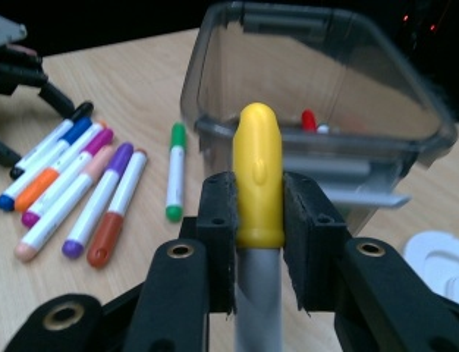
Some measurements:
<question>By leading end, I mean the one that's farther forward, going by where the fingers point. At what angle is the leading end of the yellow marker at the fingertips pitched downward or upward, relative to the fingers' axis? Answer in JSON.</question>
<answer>{"direction": "up", "degrees": 54}</answer>
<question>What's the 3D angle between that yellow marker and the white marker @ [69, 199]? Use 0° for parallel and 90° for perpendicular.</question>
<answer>31°</answer>
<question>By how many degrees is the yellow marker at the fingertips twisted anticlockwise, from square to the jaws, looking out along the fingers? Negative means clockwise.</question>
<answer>0</answer>
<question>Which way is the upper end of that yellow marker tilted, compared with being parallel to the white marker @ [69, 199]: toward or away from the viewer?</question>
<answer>Toward</answer>
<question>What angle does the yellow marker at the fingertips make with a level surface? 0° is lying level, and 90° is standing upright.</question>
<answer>28°</answer>
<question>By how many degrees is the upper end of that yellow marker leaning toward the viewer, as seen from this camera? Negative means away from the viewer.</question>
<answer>-19</answer>
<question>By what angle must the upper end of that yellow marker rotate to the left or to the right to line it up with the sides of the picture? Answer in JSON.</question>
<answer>{"turn": "right", "degrees": 1}</answer>
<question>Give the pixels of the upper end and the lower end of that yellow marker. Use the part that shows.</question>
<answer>[257, 103] and [260, 248]</answer>
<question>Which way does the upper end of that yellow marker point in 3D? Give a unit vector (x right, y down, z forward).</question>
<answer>x=0.01, y=-0.95, z=0.32</answer>
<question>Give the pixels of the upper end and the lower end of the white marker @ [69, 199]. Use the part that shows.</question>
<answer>[112, 147] and [19, 258]</answer>
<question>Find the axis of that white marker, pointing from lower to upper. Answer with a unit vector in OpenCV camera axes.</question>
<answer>x=0.26, y=-0.67, z=0.69</answer>
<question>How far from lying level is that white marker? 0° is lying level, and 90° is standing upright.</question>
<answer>1°</answer>
